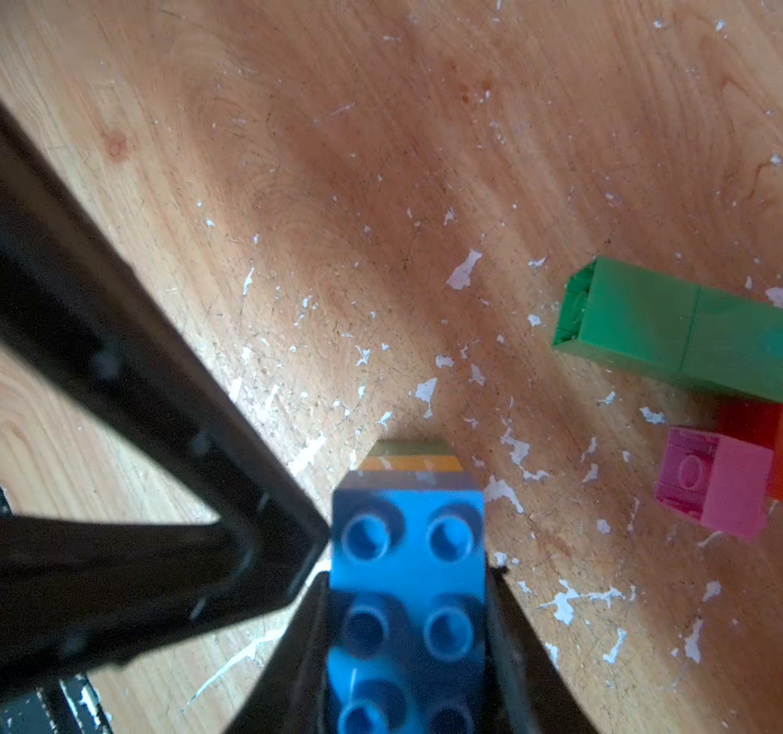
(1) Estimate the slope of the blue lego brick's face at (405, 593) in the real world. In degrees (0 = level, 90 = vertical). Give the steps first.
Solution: Normal (right, down, forward): (-0.04, -0.10, -0.99)
Up: (-0.07, -0.05, -1.00)
Result: 3 deg
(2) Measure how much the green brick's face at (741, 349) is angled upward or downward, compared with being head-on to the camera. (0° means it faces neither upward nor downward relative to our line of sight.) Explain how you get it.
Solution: Normal (right, down, forward): (-0.07, -0.04, -1.00)
Result: Up by 5 deg
